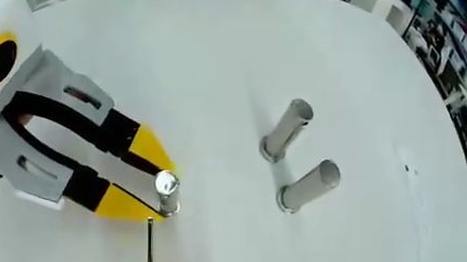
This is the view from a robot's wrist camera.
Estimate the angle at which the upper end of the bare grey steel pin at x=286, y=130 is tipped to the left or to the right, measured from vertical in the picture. right by 38 deg
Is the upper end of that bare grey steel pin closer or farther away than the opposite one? closer
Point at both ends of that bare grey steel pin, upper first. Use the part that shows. x=307, y=102 and x=264, y=157
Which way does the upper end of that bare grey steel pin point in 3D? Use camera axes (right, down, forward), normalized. x=0.26, y=-0.54, z=-0.80
